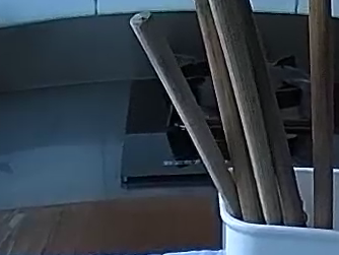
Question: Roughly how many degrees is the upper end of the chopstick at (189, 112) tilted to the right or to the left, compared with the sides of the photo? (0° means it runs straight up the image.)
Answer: 27 deg left.

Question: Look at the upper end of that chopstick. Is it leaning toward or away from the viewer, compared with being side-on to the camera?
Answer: Toward.

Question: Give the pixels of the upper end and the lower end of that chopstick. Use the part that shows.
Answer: (137, 13) and (239, 213)

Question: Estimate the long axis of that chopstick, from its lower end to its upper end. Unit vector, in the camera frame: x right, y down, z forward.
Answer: [-0.38, -0.74, -0.56]

